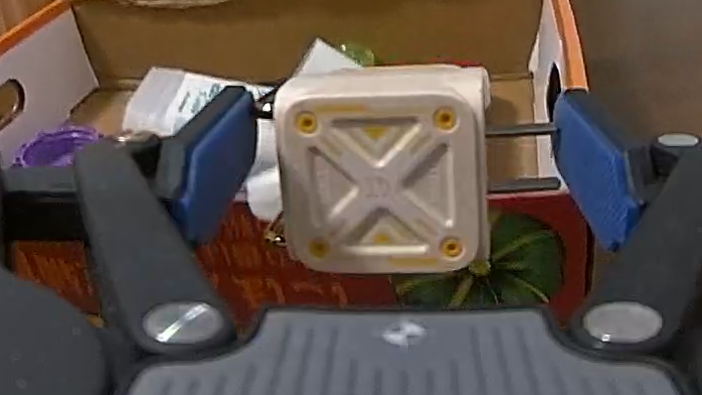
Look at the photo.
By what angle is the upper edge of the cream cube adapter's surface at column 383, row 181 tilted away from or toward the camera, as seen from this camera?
Toward by 15°
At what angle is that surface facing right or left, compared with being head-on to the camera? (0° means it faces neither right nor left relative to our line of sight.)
Left by 6°
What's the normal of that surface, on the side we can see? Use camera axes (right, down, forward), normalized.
(-0.14, 0.28, -0.95)
